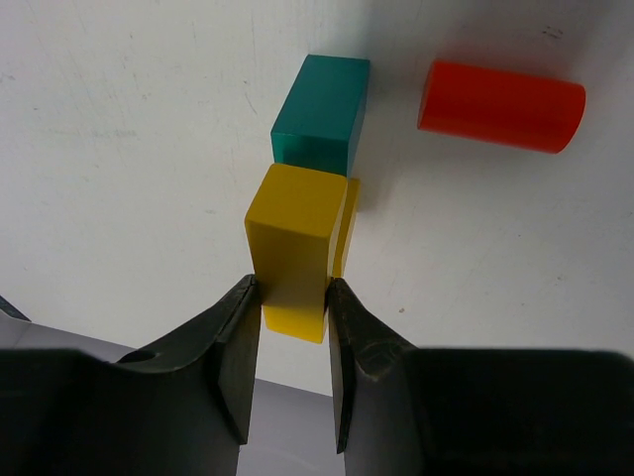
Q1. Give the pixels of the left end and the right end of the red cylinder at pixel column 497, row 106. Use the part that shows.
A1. column 424, row 91 and column 579, row 124

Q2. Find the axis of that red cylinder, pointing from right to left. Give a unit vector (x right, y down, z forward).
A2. (-0.97, -0.24, 0.07)

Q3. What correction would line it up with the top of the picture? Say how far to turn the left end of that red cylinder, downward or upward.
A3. turn it down by 12 deg

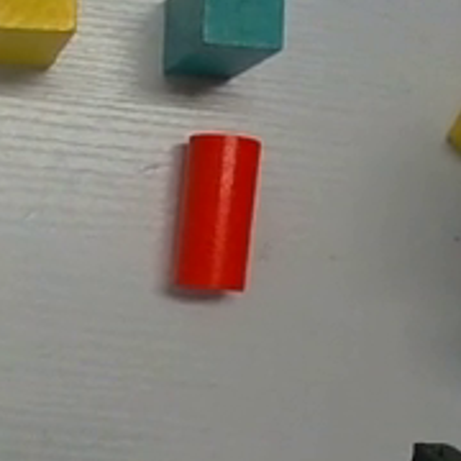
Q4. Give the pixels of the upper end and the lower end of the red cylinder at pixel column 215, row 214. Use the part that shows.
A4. column 222, row 132 and column 209, row 293

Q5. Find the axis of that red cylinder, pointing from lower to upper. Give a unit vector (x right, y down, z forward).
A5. (0.08, -1.00, 0.04)

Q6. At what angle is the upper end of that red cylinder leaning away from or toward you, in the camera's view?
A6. away by 3 deg

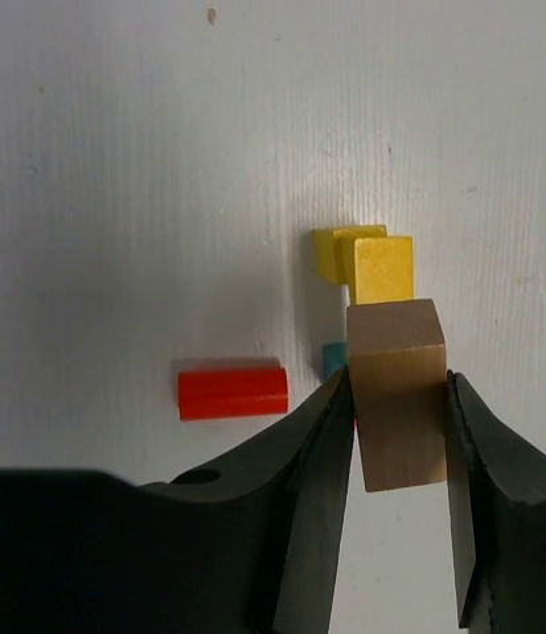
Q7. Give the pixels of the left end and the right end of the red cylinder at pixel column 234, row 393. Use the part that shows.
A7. column 178, row 399 and column 287, row 388

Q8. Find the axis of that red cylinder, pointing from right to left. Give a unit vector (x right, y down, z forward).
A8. (-1.00, 0.07, -0.05)

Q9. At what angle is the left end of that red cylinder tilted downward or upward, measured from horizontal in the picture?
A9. down by 6 deg

